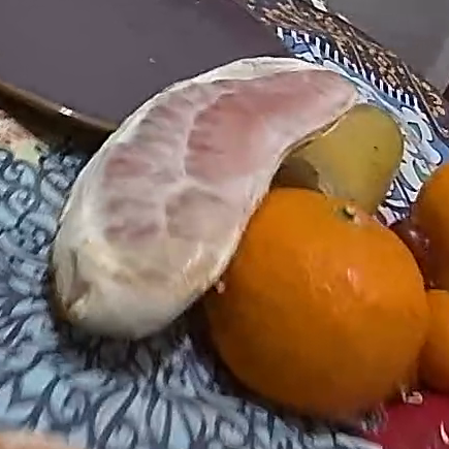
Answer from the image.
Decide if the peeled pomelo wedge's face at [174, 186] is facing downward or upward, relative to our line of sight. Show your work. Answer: Normal (right, down, forward): (0.05, -0.67, -0.74)
Result: Up.
